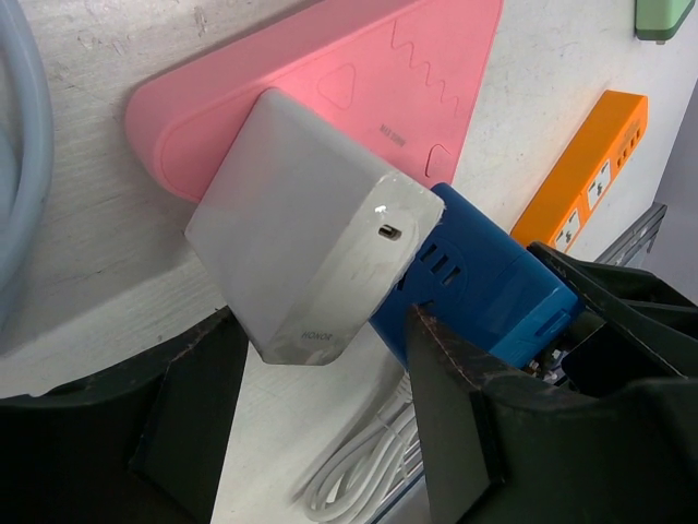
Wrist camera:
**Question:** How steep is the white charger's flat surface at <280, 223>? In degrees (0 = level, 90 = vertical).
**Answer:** 81 deg

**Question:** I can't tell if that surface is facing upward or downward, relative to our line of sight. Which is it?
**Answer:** Upward

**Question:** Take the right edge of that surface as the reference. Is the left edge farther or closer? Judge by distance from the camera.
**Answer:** Farther

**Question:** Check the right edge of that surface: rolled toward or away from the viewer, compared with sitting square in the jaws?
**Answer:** Toward the viewer

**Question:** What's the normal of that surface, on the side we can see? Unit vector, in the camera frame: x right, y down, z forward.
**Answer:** [-0.55, -0.08, -0.83]

